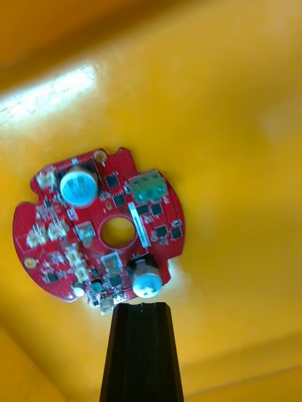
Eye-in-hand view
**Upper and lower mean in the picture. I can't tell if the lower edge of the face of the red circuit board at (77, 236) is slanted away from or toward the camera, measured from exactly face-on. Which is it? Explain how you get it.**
Normal (right, down, forward): (0.15, 0.35, -0.93)
Result: Away.

